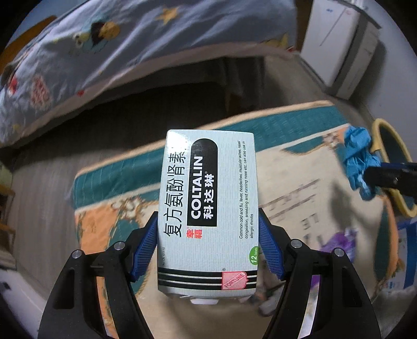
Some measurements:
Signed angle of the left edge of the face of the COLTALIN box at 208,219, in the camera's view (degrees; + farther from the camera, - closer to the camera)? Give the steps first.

Normal (right, down, forward): [0.01, -0.32, -0.95]
Result: 0

